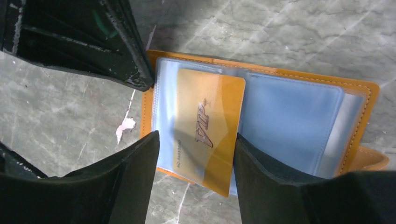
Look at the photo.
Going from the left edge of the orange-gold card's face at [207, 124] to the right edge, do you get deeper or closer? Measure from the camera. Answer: Closer.
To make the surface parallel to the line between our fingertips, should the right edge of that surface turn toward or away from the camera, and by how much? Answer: Turn it 27 deg away from the camera.
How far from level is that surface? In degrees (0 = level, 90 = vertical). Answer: 9 deg.
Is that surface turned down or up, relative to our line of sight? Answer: Down.
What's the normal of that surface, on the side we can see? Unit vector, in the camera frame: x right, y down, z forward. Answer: (-0.47, 0.17, -0.87)
